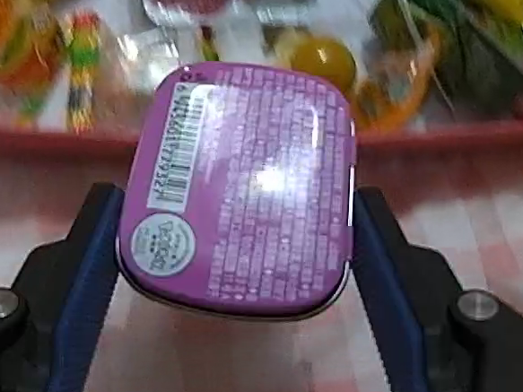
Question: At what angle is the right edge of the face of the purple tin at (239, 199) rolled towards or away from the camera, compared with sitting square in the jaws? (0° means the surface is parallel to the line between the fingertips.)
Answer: 0 degrees.

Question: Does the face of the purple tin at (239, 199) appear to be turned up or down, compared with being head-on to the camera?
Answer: Up.

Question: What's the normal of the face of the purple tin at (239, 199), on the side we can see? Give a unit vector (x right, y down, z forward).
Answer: x=0.06, y=-0.43, z=-0.90

